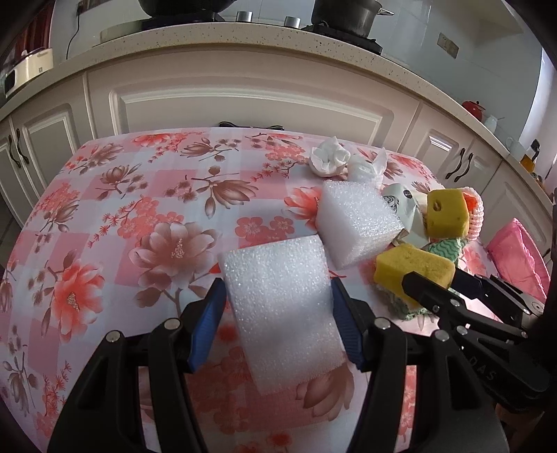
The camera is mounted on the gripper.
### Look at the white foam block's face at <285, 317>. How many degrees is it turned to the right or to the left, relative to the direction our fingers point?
To the right by 17°.

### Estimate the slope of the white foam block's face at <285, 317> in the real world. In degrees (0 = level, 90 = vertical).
33°.

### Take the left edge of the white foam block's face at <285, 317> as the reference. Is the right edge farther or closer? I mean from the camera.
Farther.

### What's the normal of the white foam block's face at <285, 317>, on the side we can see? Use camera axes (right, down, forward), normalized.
[0.28, -0.14, -0.95]

